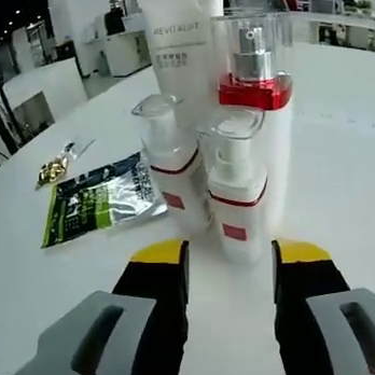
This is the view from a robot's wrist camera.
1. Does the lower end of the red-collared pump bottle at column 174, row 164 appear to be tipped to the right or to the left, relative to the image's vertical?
Right
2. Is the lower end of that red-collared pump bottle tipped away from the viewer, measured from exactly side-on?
Yes
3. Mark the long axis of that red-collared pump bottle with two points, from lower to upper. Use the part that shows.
column 201, row 231 and column 150, row 95
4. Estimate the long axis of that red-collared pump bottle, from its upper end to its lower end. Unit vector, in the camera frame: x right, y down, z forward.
x=0.29, y=0.77, z=0.57
